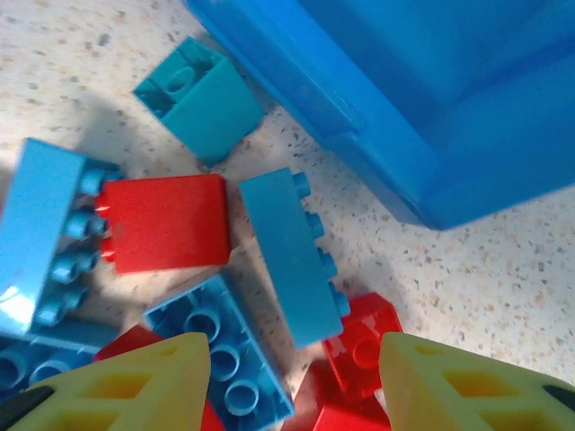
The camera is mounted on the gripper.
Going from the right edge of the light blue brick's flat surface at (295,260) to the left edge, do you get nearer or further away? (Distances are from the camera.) nearer
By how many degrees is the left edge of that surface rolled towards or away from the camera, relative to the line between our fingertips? towards the camera by 7 degrees
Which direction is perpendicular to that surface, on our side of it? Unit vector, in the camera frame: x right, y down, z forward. x=0.12, y=0.05, z=-0.99
